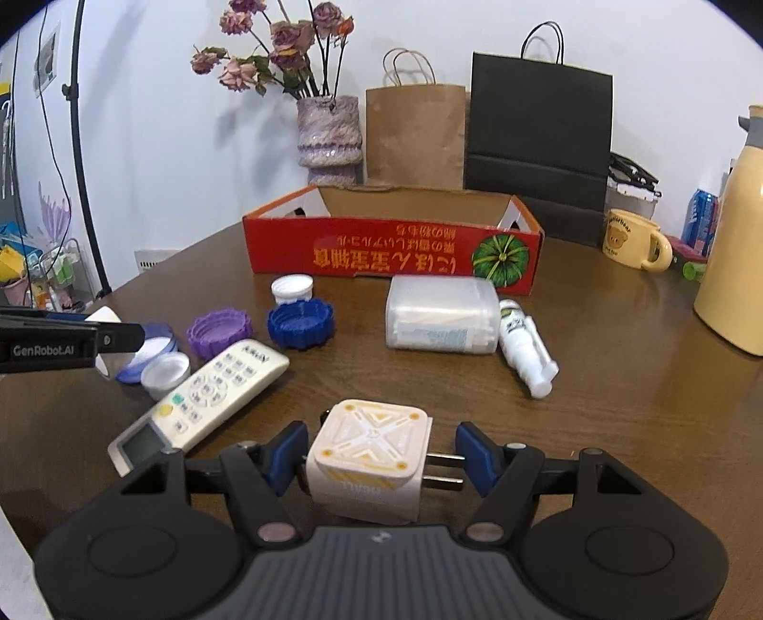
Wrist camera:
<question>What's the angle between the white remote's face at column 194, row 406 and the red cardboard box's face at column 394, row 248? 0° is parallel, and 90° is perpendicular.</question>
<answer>87 degrees.</answer>
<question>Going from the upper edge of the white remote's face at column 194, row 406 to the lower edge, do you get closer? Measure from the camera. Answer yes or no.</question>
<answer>Yes.</answer>
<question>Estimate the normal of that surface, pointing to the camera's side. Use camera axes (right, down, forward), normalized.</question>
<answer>x=-0.06, y=-0.82, z=-0.57</answer>
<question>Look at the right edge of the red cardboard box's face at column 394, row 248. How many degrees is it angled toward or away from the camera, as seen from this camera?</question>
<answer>Toward by 11 degrees.</answer>
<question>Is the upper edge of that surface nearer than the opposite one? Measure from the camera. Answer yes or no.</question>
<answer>Yes.</answer>
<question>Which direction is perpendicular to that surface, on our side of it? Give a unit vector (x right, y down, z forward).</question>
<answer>x=-0.21, y=0.52, z=-0.83</answer>
